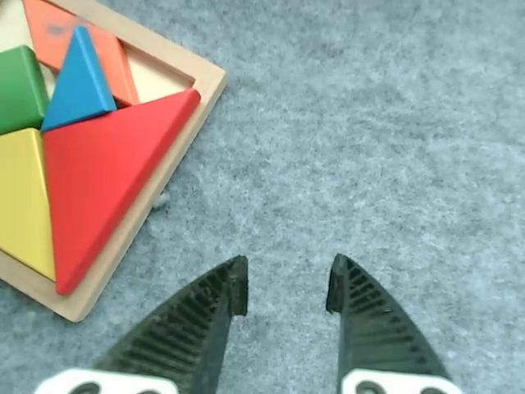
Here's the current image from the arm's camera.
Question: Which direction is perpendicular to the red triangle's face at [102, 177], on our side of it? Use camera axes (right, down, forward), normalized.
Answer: x=-0.17, y=-0.19, z=-0.97

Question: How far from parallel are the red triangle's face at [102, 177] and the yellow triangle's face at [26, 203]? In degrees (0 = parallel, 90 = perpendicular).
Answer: 9°.

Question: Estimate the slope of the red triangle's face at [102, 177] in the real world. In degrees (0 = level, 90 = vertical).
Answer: 9°.

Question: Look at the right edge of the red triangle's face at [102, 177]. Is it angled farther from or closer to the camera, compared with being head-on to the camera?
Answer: Closer.

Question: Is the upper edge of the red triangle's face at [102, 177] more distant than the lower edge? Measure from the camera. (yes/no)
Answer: Yes.

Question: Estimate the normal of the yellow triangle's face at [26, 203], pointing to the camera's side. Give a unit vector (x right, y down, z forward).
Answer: x=-0.02, y=-0.13, z=-0.99

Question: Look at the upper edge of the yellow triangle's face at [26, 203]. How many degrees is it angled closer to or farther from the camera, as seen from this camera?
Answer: Farther by 8°.

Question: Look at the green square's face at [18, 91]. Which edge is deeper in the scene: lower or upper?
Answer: Upper.

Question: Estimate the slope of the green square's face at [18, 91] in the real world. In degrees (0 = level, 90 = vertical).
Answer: 2°.

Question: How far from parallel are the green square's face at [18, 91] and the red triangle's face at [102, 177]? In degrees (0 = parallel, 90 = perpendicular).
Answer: 10°.

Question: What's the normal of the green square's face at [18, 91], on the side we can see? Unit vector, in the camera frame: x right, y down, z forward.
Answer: x=0.00, y=-0.14, z=-0.99

